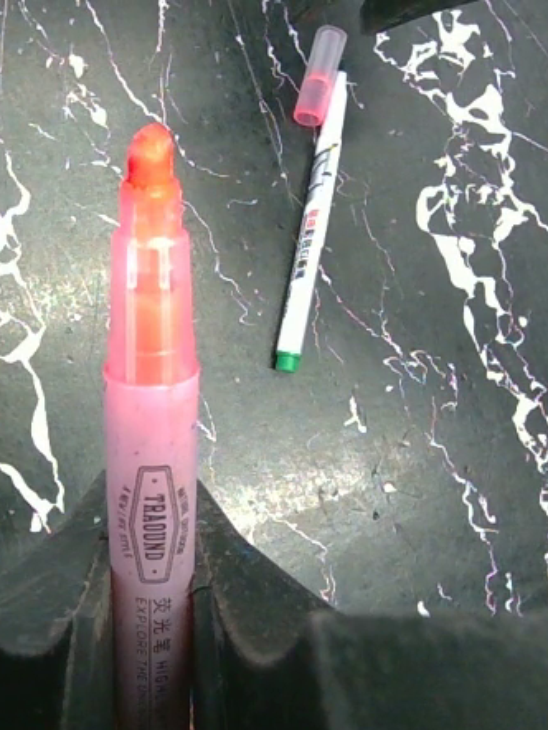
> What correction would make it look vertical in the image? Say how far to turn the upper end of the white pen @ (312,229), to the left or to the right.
turn it 11° left
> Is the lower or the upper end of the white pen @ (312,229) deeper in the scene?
upper
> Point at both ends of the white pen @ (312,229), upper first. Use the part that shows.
(343,71) and (285,371)
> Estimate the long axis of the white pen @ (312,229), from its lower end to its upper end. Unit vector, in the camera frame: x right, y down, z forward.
[0.19, -0.97, 0.17]
